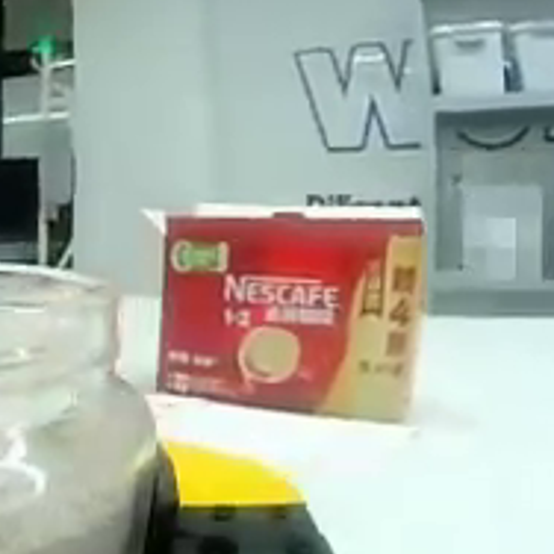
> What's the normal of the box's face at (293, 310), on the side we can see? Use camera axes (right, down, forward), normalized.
(-0.23, 0.11, -0.97)
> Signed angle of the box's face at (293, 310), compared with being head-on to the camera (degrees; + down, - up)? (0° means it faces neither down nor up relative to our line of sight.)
9
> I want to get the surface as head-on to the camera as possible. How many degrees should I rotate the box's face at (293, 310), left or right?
Turn it 12 degrees right.
